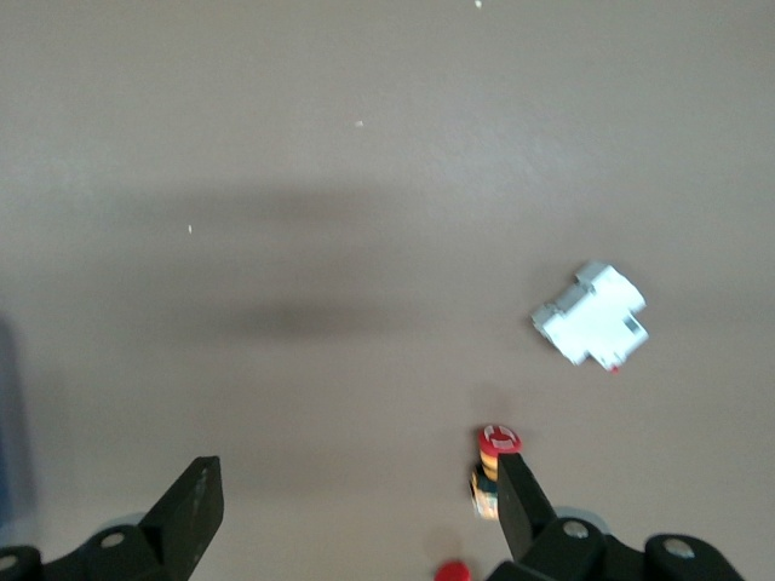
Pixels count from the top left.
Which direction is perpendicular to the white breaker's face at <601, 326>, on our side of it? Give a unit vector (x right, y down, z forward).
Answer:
[-0.03, 0.22, -0.98]
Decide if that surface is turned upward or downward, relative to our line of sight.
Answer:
Down.
